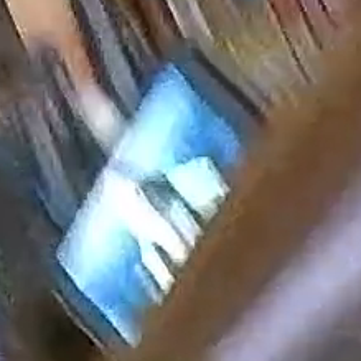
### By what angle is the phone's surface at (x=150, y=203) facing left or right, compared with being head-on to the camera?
left by 47 deg

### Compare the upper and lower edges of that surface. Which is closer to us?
upper

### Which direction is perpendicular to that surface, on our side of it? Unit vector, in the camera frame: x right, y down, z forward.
x=-0.71, y=0.13, z=-0.69

